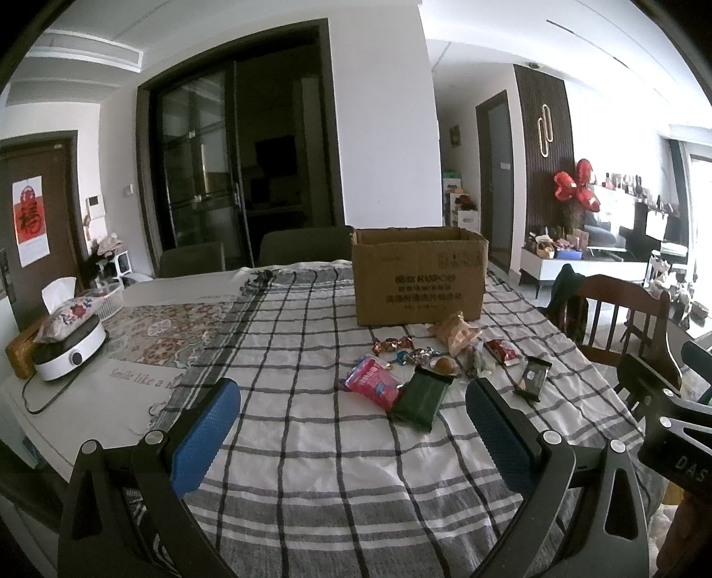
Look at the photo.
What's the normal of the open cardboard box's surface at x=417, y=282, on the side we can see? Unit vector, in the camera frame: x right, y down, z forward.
[-0.05, 0.39, -0.92]
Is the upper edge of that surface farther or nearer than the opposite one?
nearer
